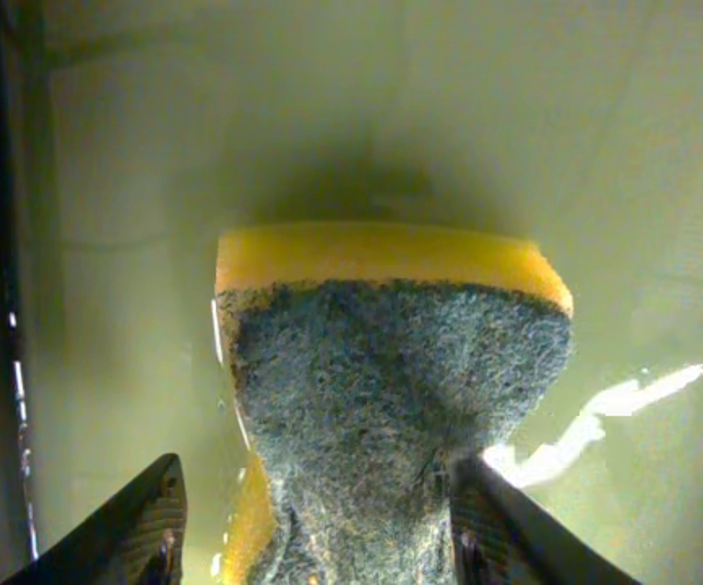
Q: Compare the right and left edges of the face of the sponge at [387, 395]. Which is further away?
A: Right
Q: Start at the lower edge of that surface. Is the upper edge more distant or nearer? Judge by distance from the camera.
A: Nearer
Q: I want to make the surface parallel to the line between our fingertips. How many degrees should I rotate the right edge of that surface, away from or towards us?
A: Turn it towards us by 3 degrees
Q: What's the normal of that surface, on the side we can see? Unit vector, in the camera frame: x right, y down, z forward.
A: x=0.10, y=0.41, z=-0.91
